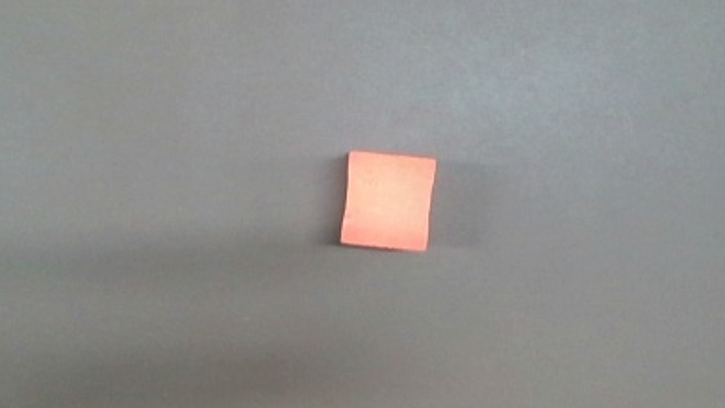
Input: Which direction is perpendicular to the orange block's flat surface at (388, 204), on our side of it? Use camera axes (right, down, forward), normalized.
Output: [-0.08, 0.10, -0.99]
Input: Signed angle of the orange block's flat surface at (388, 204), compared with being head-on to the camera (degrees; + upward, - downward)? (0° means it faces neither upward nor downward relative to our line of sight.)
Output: -6
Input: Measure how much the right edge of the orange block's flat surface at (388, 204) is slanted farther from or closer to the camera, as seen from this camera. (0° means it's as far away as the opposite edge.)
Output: Closer to the camera by 2°.
